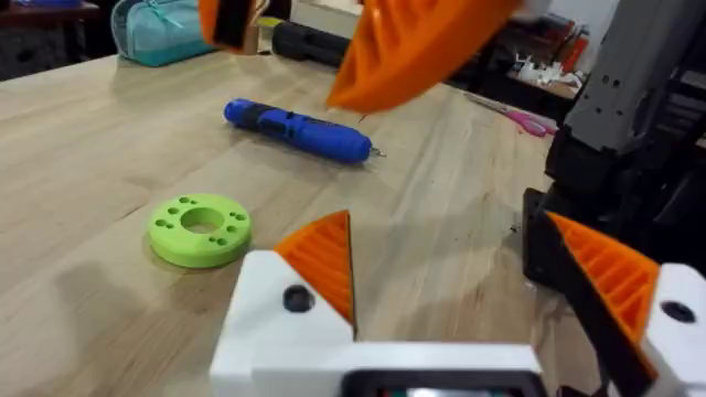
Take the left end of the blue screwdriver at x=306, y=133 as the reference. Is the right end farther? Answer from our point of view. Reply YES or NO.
NO

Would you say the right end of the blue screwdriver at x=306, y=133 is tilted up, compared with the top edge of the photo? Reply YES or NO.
NO

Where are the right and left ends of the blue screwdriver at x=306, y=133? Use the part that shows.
x=383, y=157 and x=225, y=107

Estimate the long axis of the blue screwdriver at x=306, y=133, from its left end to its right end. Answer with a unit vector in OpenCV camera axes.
x=0.94, y=0.32, z=-0.12

